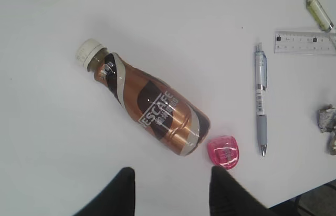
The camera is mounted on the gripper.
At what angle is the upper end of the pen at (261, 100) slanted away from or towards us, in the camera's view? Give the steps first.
Ends: upper (260, 43); lower (262, 156)
Axis, lower to upper (right, down, forward): (-0.04, -1.00, 0.00)
Result: Away by 1°

